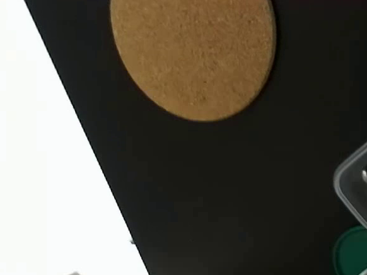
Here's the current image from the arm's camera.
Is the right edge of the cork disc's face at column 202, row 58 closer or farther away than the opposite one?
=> Closer
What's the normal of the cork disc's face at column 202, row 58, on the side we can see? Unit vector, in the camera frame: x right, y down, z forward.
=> (-0.56, 0.24, -0.79)
